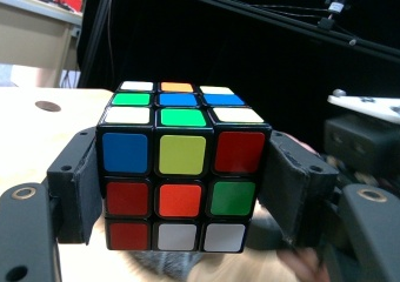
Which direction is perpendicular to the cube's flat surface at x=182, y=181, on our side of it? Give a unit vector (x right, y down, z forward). x=0.15, y=0.36, z=-0.92
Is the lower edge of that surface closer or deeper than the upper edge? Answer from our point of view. deeper
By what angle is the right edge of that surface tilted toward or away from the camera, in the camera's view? 6 deg away
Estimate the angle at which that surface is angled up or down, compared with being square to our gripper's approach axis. 3 deg down
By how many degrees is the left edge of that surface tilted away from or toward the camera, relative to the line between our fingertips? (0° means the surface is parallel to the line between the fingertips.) 1 deg away
